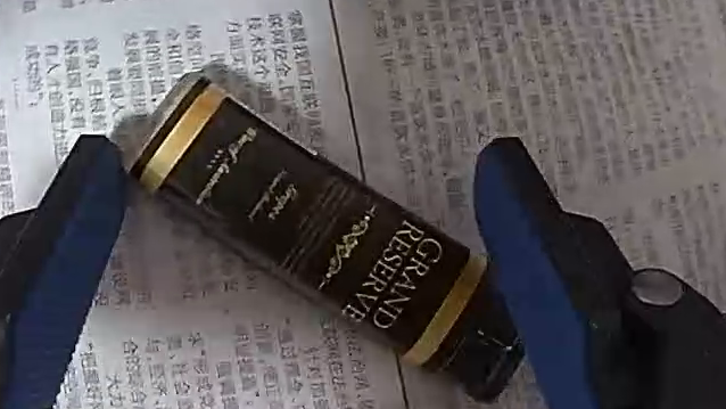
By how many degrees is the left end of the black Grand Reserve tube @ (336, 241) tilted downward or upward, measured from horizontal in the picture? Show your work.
Ends: left (155, 111); right (523, 359)
Result: 34° upward
